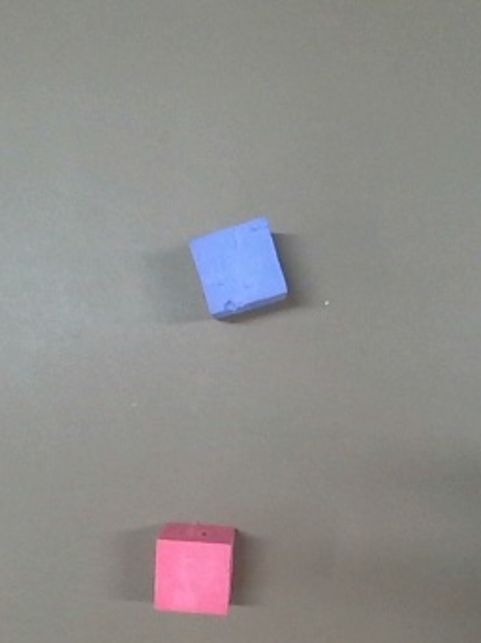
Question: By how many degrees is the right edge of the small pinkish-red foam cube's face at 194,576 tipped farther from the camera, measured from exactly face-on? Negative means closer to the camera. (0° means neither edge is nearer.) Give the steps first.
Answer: Normal (right, down, forward): [-0.03, -0.02, -1.00]
Result: -5

